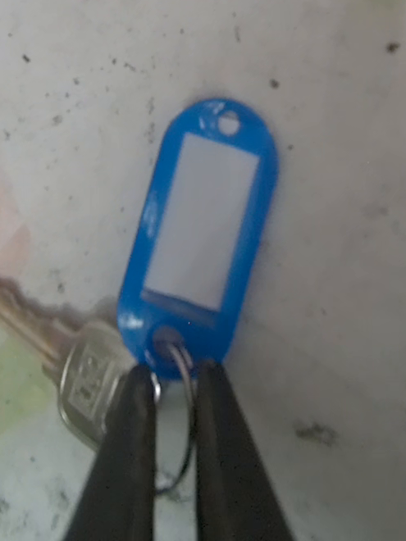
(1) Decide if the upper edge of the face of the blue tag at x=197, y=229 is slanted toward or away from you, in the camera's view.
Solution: Toward
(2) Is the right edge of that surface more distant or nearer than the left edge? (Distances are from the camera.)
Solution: Nearer
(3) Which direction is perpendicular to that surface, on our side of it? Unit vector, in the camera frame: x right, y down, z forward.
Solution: x=-0.23, y=0.26, z=-0.94
